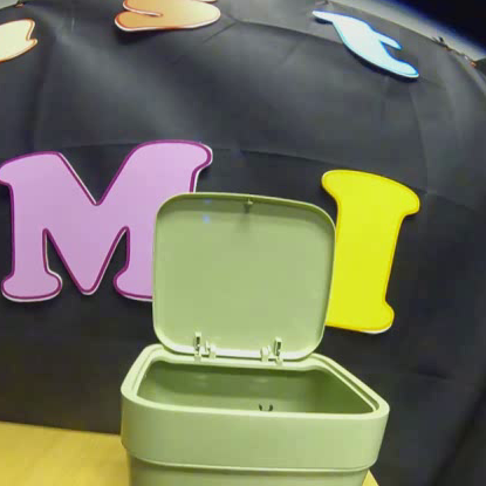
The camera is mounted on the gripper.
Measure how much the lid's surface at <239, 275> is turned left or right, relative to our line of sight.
5° right
